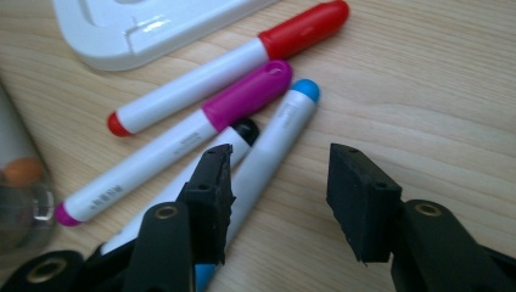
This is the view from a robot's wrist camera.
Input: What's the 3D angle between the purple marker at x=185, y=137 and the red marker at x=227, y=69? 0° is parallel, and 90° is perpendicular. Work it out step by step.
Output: Ends: right x=291, y=68; left x=58, y=220
Axis, left to right (right, down, forward): [0.84, -0.55, -0.01]
Other ends: right x=348, y=7; left x=110, y=130
Other axis, left to right: [0.90, -0.44, -0.07]
Result: 8°
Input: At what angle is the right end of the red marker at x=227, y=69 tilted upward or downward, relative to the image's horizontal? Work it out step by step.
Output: Ends: right x=348, y=7; left x=110, y=130
Result: 27° upward
